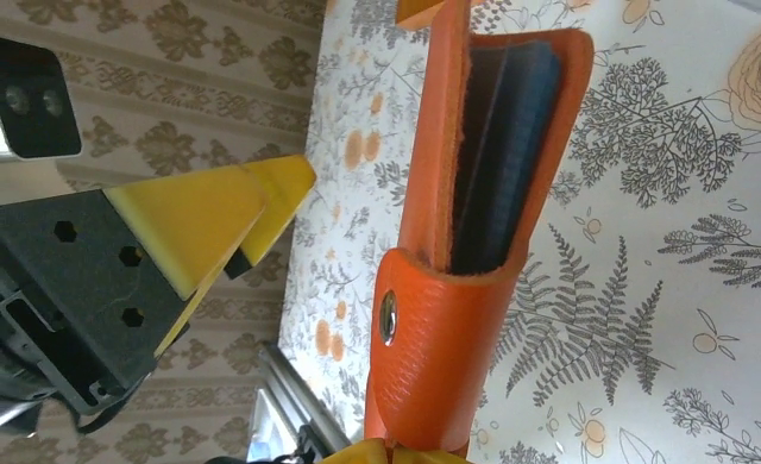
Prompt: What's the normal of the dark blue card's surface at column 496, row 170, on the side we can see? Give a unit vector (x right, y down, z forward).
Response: (-0.51, 0.02, -0.86)

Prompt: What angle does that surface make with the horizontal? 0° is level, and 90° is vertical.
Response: 30°

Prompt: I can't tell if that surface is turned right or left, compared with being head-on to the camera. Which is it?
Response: left

